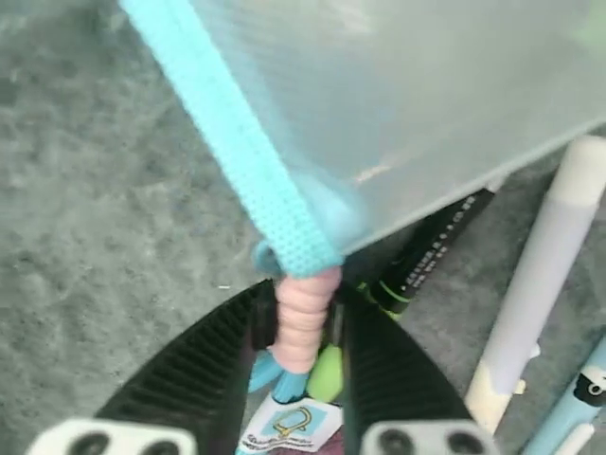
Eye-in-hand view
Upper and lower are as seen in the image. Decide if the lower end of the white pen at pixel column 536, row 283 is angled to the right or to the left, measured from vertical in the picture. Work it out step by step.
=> Ends: lower column 477, row 424; upper column 596, row 136
Result: Left
